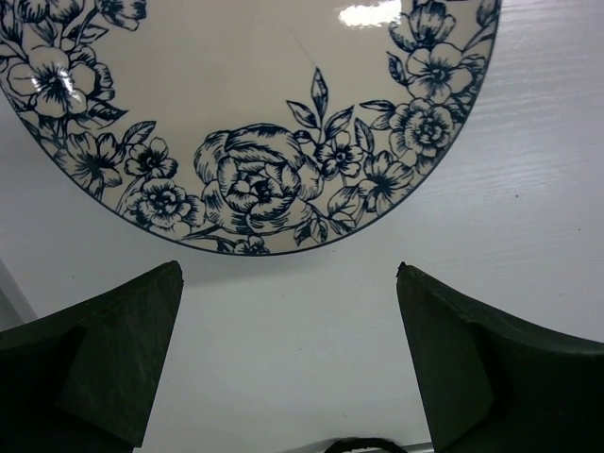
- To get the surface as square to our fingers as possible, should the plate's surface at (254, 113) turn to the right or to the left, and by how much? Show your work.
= Normal (right, down, forward): [0.06, 0.41, -0.91]
Fingers: [0.00, -0.76, 0.65]
Result: Turn it left by 4°
